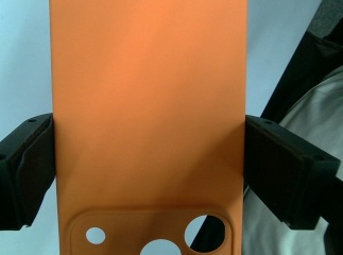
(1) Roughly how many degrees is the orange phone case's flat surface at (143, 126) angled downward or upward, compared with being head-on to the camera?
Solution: 3 degrees downward
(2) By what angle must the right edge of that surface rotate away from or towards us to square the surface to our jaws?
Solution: turn it 1 degree away from us
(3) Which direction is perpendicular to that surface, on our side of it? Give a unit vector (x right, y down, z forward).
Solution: x=0.15, y=0.06, z=-0.99
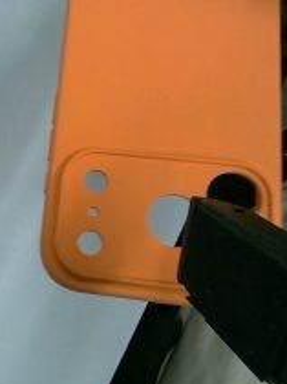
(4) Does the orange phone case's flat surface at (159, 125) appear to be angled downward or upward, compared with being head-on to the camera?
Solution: upward
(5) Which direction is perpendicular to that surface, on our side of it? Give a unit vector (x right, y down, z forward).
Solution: x=0.24, y=-0.27, z=-0.93
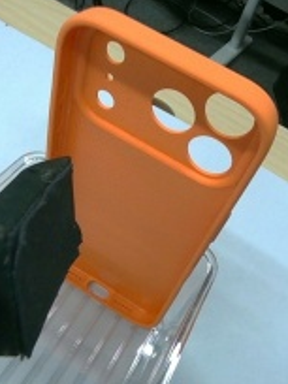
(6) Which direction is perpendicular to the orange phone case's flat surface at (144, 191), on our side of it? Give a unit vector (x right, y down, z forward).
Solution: x=-0.47, y=0.59, z=-0.66
